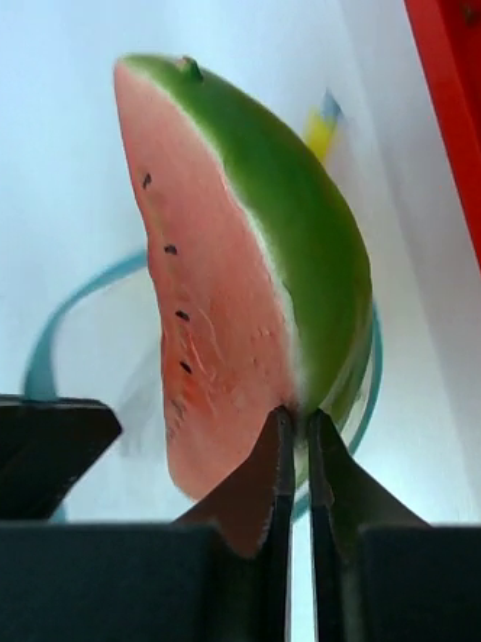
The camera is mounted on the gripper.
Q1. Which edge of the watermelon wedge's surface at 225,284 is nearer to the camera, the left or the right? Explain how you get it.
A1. Normal (right, down, forward): (-0.77, 0.31, -0.55)
Result: right

